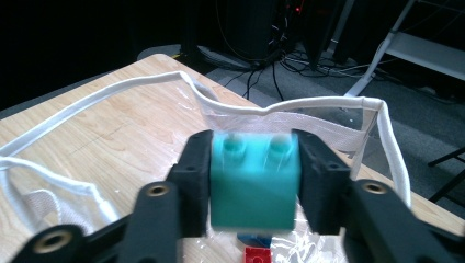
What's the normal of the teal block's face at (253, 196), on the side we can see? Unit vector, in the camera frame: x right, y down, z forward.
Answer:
[-0.05, 0.22, -0.97]
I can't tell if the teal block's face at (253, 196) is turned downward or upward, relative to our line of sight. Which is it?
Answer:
Downward.
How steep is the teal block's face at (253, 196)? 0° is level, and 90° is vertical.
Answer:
56°.
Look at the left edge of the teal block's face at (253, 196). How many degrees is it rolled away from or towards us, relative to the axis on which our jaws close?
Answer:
3° away from us.
